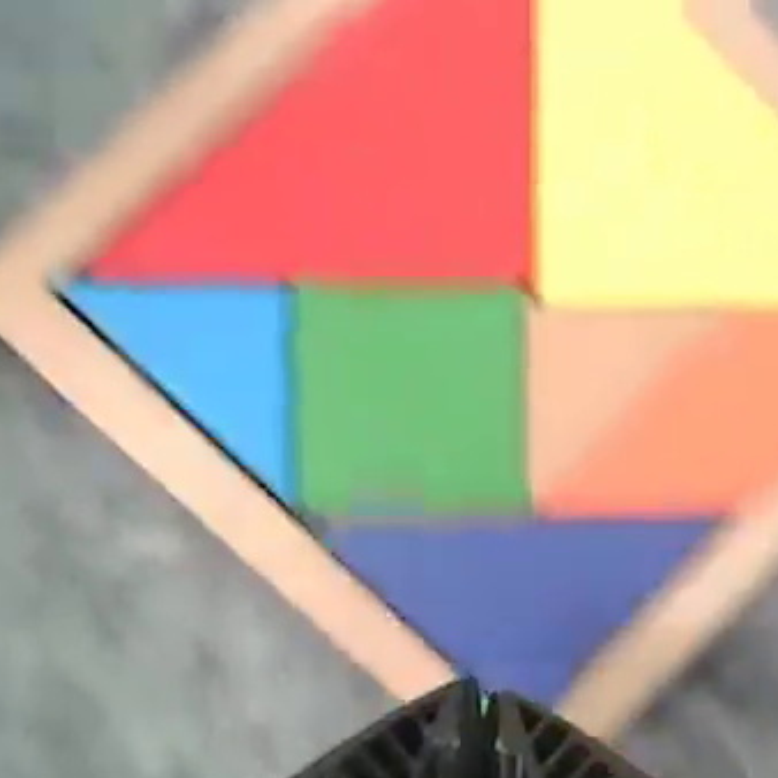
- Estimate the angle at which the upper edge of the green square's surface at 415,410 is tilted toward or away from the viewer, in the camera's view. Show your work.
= Normal (right, down, forward): x=-0.01, y=-0.06, z=-1.00
Result: 2 degrees away from the viewer.
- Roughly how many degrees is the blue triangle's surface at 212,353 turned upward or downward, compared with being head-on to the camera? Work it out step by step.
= Normal (right, down, forward): x=0.01, y=-0.11, z=-0.99
Result: 8 degrees upward.
